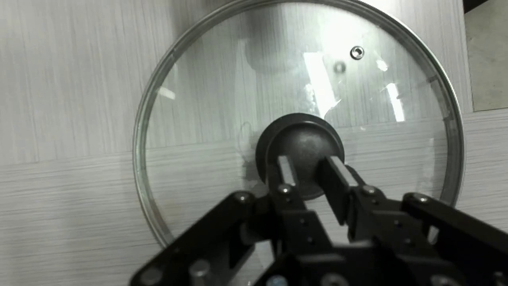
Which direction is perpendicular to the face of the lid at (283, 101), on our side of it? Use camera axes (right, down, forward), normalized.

(-0.06, 0.04, -1.00)

